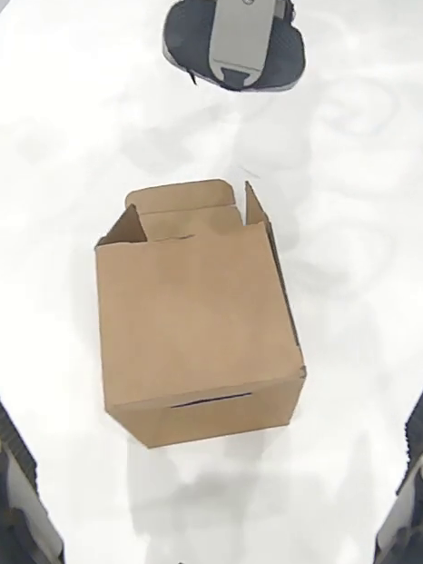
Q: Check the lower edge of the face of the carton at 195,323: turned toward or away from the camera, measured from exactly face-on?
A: toward the camera
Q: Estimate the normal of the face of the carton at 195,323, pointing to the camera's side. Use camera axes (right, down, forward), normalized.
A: x=-0.06, y=-0.52, z=-0.85
